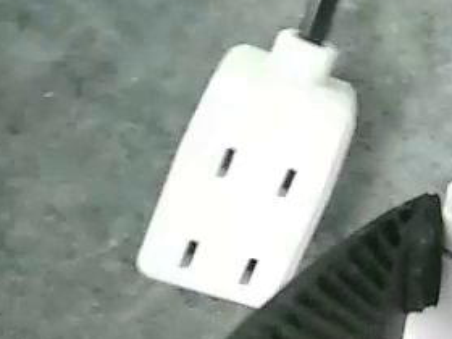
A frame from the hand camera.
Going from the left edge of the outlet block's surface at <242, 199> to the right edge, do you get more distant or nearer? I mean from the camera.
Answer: nearer
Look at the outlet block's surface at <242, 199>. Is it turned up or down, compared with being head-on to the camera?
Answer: down
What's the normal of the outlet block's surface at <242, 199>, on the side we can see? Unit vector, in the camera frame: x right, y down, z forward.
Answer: (-0.33, 0.19, -0.93)
